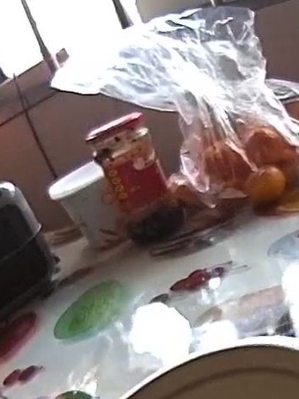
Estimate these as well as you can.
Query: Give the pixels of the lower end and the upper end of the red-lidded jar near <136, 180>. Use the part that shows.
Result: <165, 238> and <108, 121>
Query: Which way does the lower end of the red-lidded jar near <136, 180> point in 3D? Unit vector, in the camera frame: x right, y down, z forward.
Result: x=0.44, y=0.86, z=0.26
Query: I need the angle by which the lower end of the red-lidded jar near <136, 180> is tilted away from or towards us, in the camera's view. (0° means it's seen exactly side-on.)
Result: Away from us by 13 deg
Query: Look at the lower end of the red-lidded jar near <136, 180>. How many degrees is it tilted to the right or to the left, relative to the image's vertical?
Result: To the right by 26 deg
